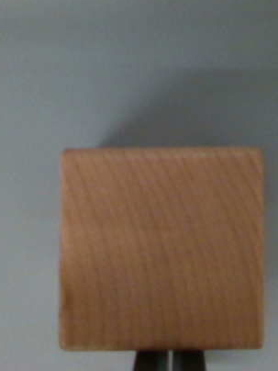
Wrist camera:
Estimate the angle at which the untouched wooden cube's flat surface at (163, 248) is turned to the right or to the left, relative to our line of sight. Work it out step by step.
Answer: Normal (right, down, forward): [-0.09, 0.06, -0.99]
Result: 2 deg left.
